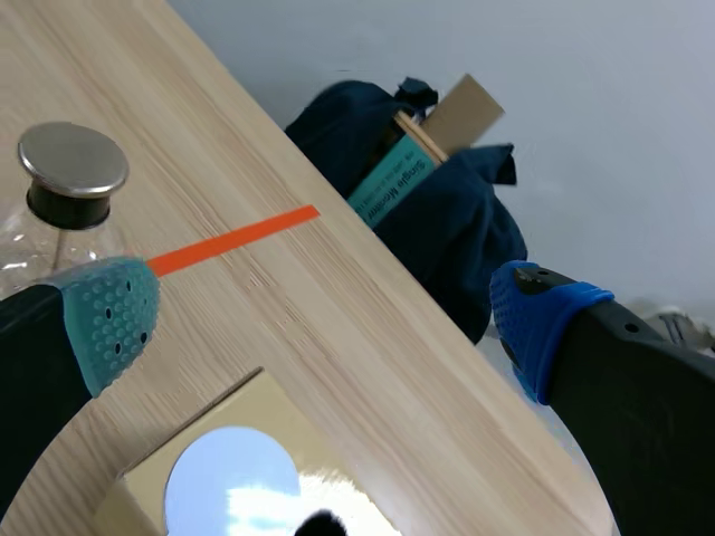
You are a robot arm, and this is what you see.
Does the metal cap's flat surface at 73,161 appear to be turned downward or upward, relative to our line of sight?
Upward.
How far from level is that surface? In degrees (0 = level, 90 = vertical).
2°.
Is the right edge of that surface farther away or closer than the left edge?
Farther away.
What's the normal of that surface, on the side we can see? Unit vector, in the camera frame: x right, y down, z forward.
x=0.53, y=-0.55, z=-0.65
